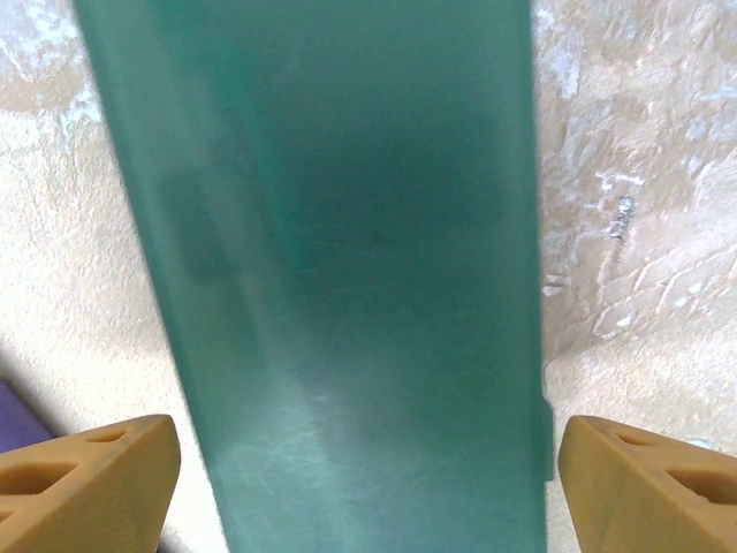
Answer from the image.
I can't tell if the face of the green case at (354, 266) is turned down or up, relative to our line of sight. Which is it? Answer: down
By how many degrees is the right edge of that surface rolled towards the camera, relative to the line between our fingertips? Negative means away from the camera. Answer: 2
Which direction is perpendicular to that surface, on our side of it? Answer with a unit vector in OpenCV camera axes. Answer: (-0.04, 0.30, -0.95)
